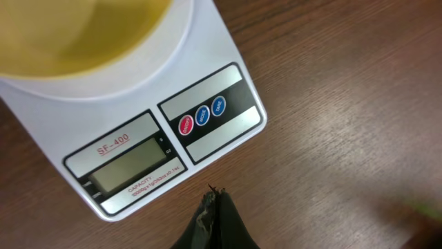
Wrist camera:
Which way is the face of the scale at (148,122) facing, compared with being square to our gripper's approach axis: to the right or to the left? right
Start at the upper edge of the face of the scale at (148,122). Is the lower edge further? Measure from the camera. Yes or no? yes
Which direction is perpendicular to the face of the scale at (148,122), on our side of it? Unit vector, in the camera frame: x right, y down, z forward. (0.28, 0.17, -0.94)
